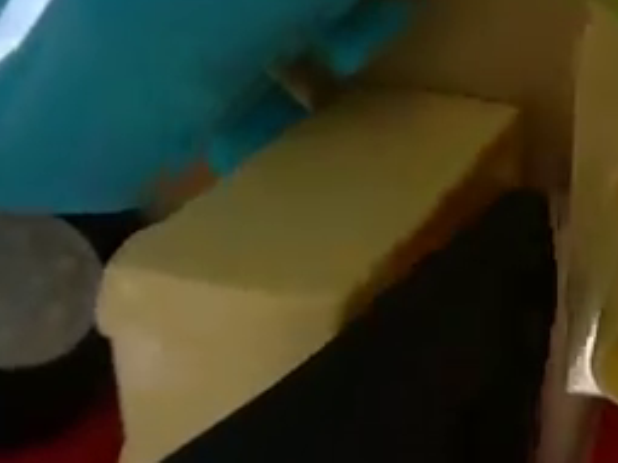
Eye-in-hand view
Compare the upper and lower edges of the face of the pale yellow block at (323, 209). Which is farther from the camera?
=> the upper edge
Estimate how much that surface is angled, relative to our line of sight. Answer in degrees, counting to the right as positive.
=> -1
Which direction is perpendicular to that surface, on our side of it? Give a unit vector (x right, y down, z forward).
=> x=-0.01, y=-0.85, z=-0.52
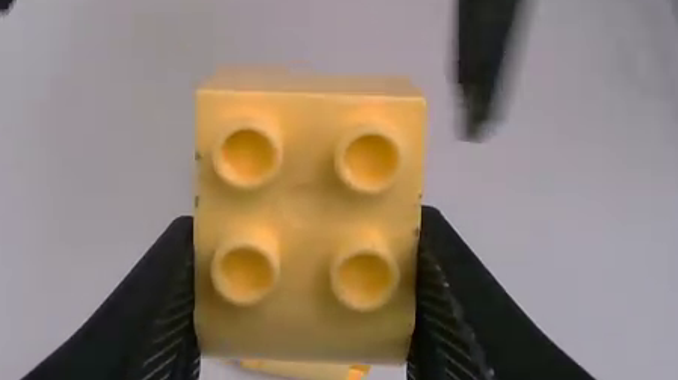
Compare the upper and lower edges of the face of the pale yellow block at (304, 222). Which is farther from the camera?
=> the lower edge
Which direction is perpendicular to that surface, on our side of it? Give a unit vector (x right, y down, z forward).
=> x=0.05, y=0.30, z=-0.95
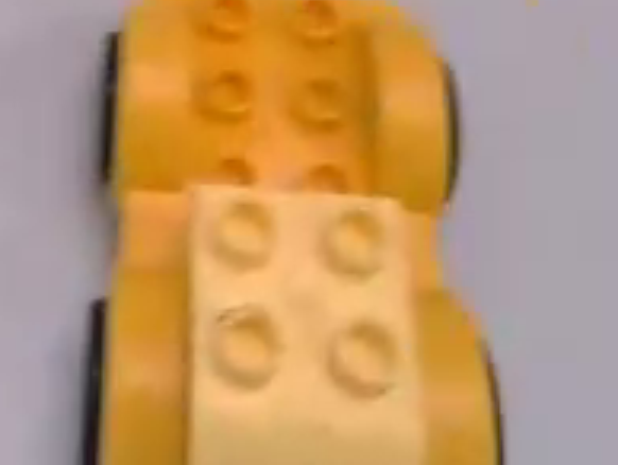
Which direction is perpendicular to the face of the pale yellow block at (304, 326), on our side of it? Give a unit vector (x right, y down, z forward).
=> x=0.13, y=-0.40, z=-0.91
